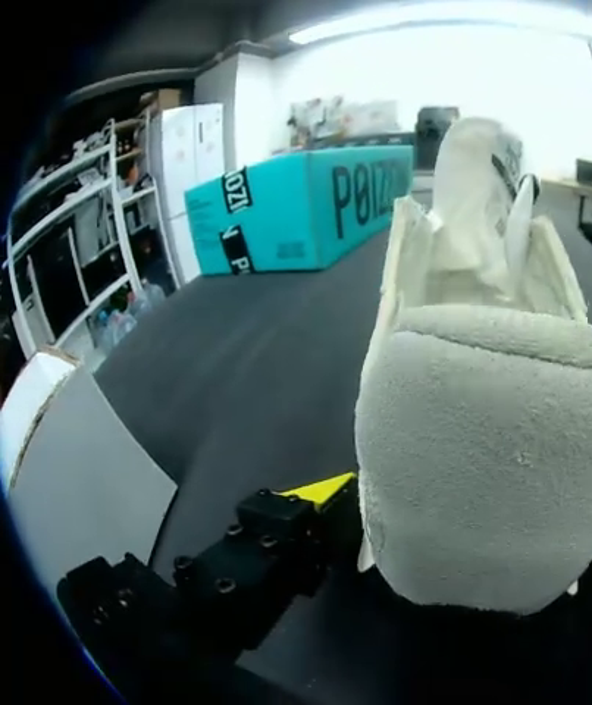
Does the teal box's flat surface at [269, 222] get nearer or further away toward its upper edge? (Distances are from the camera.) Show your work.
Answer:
Normal (right, down, forward): [-0.51, 0.61, -0.60]
Result: nearer
